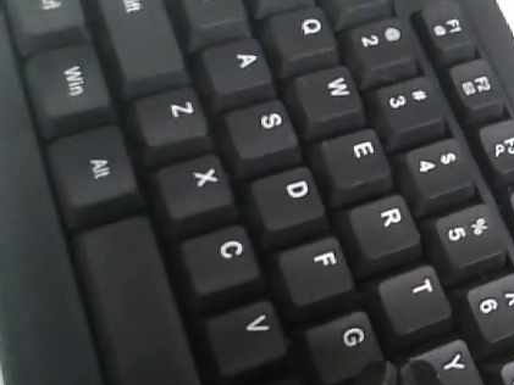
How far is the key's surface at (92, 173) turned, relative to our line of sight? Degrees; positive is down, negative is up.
-27
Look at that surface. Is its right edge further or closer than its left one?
closer
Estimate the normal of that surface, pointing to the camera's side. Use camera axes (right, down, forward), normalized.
[-0.14, -0.41, -0.90]
